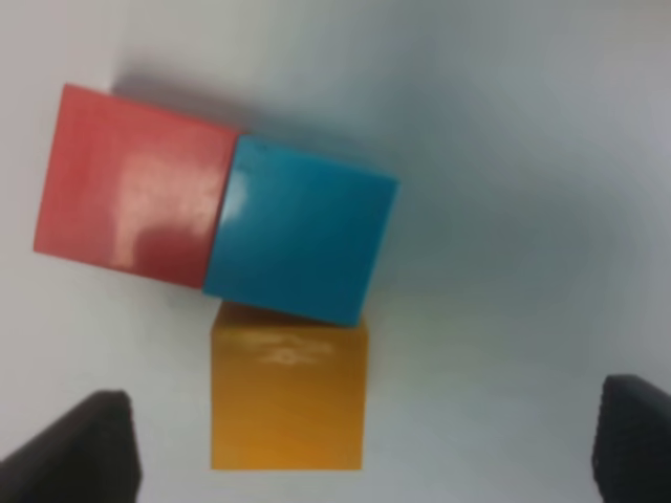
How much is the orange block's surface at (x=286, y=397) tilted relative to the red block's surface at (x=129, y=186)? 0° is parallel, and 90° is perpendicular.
3°
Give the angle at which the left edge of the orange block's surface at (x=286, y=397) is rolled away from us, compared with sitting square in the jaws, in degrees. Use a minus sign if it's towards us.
-1
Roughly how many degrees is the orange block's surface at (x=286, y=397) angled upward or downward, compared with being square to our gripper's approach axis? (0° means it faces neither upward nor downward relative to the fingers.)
10° upward
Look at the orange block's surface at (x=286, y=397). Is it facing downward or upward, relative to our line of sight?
downward
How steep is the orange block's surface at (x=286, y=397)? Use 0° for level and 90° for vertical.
1°
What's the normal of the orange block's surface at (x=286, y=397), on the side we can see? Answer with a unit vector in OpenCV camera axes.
(0.05, 0.21, -0.98)
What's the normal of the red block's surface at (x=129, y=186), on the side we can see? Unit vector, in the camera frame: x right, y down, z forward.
(0.08, 0.19, -0.98)
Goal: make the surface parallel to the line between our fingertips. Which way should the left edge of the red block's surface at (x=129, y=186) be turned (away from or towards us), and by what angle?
turn it 3° away from us
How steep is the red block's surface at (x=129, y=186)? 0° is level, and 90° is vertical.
2°
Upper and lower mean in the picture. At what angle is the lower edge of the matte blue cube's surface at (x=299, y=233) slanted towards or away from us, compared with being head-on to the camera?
8° away from us
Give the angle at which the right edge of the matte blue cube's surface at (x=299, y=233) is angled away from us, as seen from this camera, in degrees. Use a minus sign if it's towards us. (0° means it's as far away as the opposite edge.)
2
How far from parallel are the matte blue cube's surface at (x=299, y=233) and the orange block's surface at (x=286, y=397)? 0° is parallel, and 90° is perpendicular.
3°
